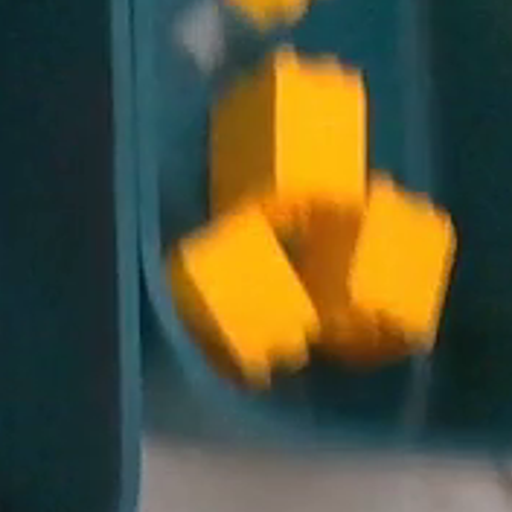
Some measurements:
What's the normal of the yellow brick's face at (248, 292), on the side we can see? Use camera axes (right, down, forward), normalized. (0.58, -0.33, -0.74)
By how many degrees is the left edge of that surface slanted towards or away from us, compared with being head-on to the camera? Towards us by 38 degrees.
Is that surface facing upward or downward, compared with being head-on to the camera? Upward.
